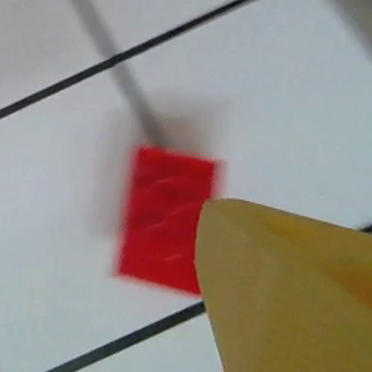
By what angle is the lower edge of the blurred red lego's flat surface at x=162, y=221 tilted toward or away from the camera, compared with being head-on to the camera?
4 deg toward the camera.

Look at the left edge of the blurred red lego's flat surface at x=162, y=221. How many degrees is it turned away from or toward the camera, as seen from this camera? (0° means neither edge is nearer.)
7 deg toward the camera.

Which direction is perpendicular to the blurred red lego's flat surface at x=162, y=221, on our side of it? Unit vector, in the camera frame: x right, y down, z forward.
[0.15, -0.12, -0.98]

